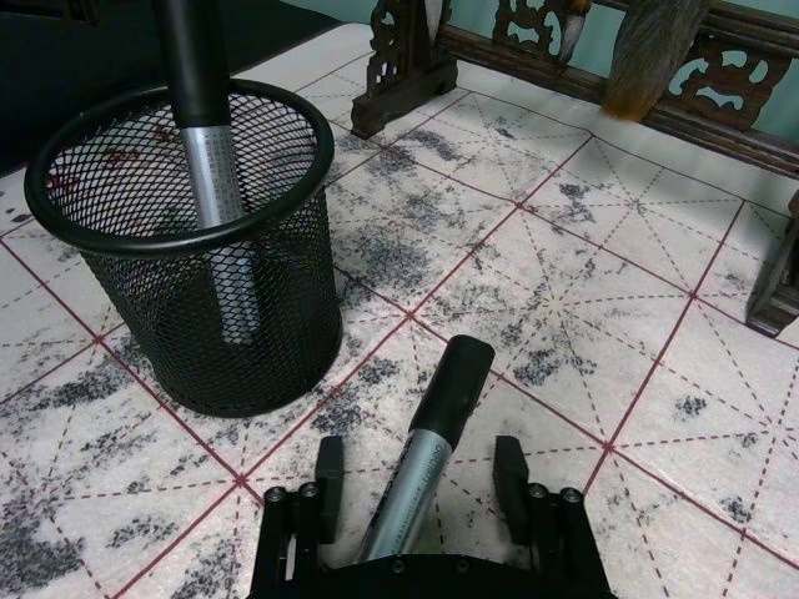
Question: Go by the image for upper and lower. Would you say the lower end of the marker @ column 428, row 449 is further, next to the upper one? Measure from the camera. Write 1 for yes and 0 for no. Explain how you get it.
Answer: Ends: lower column 376, row 571; upper column 475, row 339
Axis, upper to lower (right, down, forward): [-0.41, 0.74, -0.54]
Result: 0

